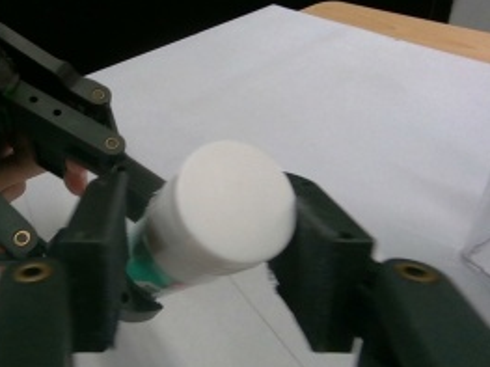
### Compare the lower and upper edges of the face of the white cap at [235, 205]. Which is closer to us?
lower

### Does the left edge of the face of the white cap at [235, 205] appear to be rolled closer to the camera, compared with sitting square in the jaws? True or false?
true

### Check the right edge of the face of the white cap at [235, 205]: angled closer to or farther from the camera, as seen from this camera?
farther

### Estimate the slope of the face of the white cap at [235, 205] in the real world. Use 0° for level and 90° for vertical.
33°

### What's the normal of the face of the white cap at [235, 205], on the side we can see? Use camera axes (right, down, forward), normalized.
(0.35, -0.42, -0.84)

